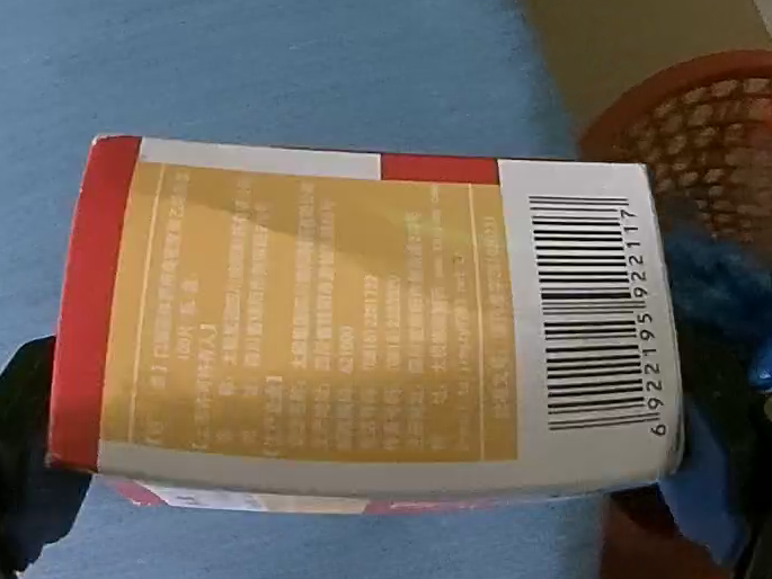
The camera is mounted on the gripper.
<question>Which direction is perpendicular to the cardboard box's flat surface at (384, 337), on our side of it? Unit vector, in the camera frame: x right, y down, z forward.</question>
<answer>[0.11, -0.30, -0.95]</answer>
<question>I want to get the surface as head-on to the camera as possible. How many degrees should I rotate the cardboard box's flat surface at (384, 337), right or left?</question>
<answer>Turn it left by 7 degrees.</answer>
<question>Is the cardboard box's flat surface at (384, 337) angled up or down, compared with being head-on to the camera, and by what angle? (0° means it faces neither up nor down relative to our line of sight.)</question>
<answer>Up by 13 degrees.</answer>
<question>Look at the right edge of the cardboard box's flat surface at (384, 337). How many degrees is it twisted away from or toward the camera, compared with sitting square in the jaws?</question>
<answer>Away by 4 degrees.</answer>
